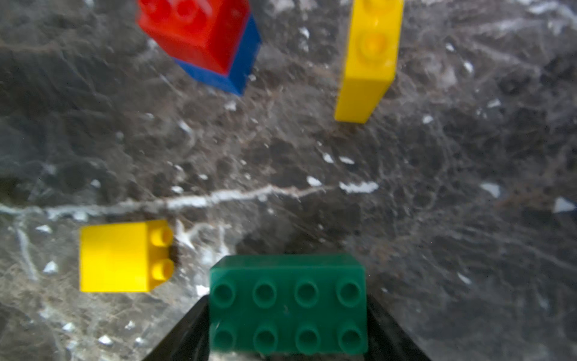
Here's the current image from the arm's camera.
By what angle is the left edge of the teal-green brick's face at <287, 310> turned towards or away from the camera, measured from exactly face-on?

3° away.

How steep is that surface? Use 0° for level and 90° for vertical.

5°.

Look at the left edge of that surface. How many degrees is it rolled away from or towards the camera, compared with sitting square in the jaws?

3° away.

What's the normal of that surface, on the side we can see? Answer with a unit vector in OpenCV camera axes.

x=-0.04, y=-0.06, z=-1.00

